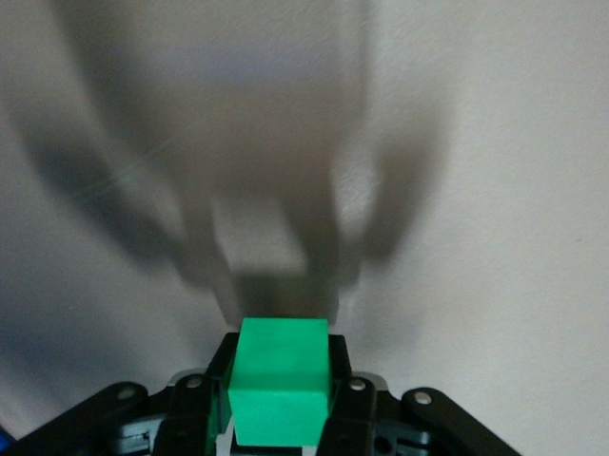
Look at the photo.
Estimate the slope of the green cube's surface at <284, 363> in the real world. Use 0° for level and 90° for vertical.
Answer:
89 degrees
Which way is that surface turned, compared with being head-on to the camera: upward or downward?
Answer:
up
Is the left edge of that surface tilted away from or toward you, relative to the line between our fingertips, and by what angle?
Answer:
toward by 3 degrees
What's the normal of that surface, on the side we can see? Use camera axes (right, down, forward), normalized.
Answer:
(0.04, -0.85, -0.53)
